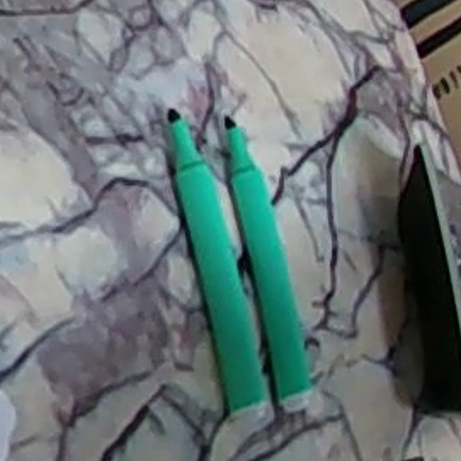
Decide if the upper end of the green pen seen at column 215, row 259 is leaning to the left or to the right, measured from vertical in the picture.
To the left
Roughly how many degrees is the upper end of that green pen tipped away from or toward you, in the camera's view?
6 degrees away from me
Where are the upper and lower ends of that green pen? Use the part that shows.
column 172, row 111 and column 249, row 408
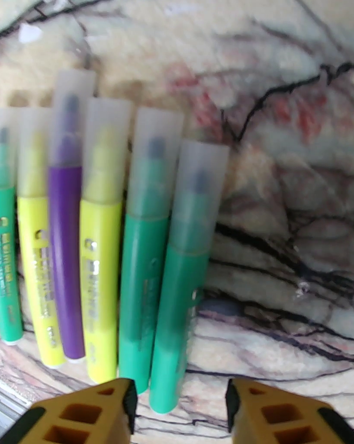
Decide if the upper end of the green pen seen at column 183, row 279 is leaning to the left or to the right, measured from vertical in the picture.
To the right
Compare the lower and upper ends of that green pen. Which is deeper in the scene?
The lower end
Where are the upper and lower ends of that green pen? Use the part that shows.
column 206, row 142 and column 160, row 413
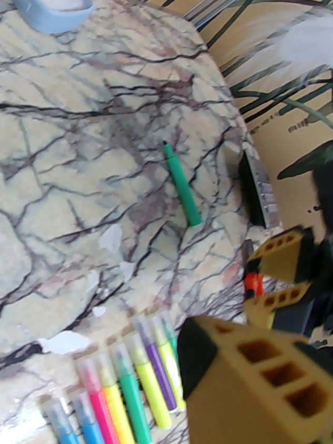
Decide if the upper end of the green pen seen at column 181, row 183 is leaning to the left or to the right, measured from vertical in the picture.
To the left
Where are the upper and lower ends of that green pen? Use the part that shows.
column 164, row 141 and column 196, row 225
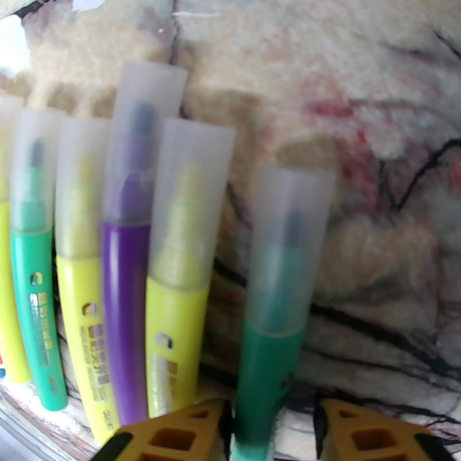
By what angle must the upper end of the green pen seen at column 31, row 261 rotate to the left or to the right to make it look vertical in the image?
Turn it 3 degrees to the right
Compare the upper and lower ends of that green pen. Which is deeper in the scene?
The lower end
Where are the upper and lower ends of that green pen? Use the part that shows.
column 43, row 109 and column 57, row 410
